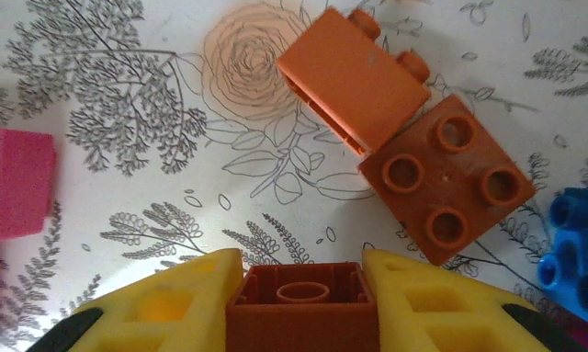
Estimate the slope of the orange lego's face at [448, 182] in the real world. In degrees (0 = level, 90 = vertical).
3 degrees

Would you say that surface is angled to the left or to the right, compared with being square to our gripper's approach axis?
left

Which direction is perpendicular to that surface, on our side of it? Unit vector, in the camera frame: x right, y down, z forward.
[-0.13, -0.03, -0.99]

